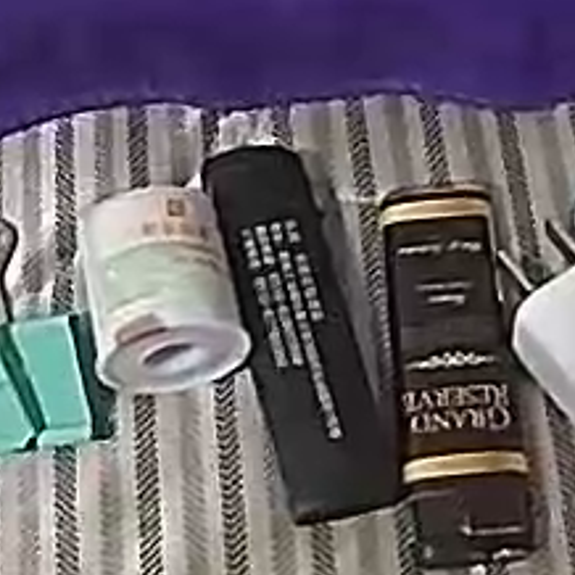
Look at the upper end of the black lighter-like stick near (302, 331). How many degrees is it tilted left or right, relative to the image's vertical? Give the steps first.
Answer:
Ends: upper (251, 142); lower (355, 518)
Result: Left by 15°.
